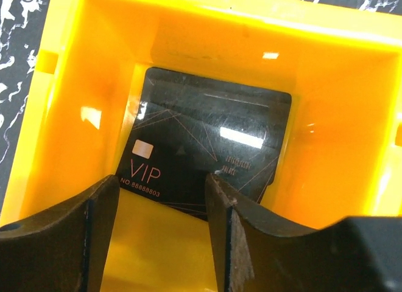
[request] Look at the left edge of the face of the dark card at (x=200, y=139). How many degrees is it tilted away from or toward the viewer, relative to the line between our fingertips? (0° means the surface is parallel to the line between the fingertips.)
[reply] away from the viewer by 7 degrees
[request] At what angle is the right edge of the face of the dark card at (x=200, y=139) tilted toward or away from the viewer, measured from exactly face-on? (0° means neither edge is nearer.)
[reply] 0 degrees
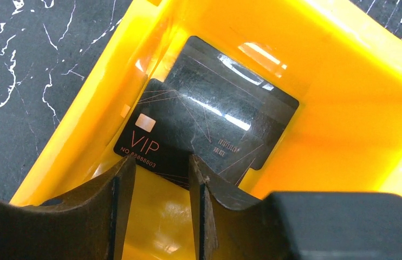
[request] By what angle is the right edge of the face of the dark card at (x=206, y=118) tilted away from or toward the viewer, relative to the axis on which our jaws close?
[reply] away from the viewer by 4 degrees
